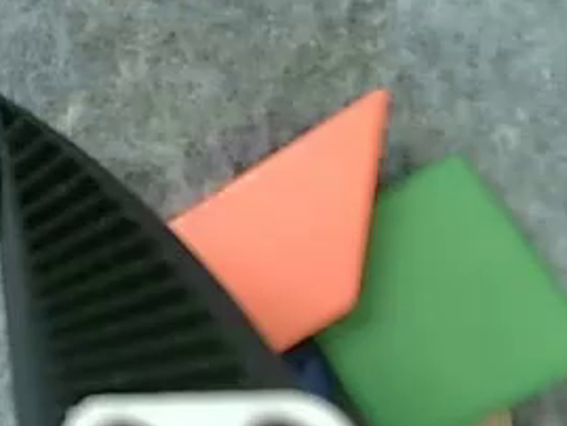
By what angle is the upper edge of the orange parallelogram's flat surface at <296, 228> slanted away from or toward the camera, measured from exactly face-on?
7° away.
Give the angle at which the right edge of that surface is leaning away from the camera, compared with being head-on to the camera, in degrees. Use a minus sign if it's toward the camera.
-4
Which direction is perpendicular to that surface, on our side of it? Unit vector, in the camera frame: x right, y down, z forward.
(-0.09, -0.13, -0.99)
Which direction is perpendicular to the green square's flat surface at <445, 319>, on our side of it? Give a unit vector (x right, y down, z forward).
(0.01, -0.12, -0.99)
